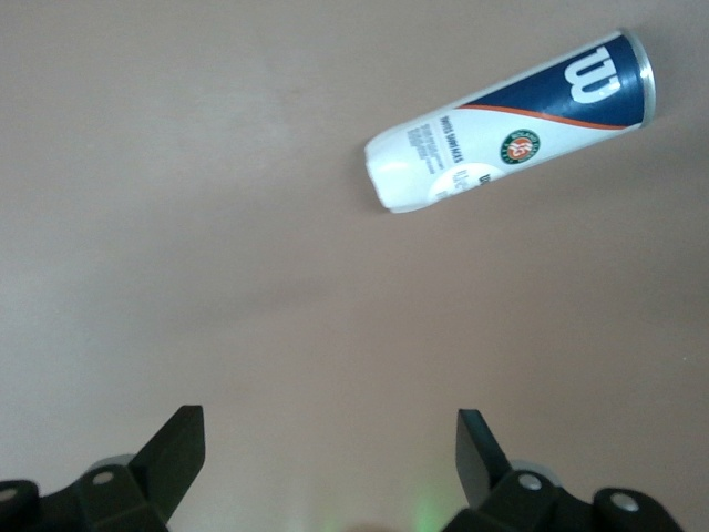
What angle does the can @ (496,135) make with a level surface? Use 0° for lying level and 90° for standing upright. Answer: 1°
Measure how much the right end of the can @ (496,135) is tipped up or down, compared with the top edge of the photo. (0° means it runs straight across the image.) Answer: 22° up
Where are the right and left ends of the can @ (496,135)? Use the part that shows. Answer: (652,71) and (373,185)
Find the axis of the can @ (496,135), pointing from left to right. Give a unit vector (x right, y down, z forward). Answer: [0.89, -0.31, -0.33]
